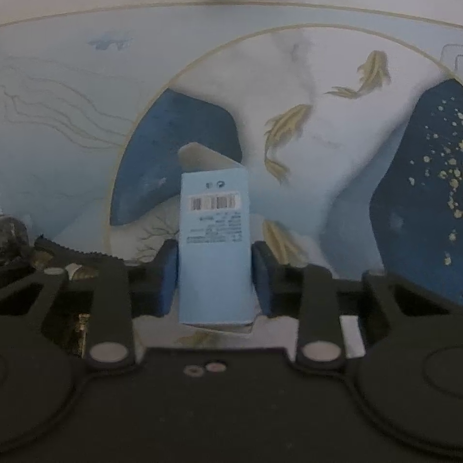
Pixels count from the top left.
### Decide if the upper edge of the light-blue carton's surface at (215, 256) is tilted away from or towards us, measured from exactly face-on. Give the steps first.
Normal (right, down, forward): x=-0.11, y=-0.29, z=-0.95
Result: Away

